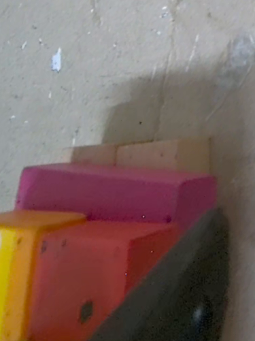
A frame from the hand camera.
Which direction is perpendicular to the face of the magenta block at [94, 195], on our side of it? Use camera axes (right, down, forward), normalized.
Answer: (-0.74, -0.02, -0.67)
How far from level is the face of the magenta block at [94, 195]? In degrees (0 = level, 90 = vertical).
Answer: 4 deg
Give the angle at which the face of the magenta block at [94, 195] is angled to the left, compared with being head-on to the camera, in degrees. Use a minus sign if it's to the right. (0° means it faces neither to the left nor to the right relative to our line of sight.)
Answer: 51
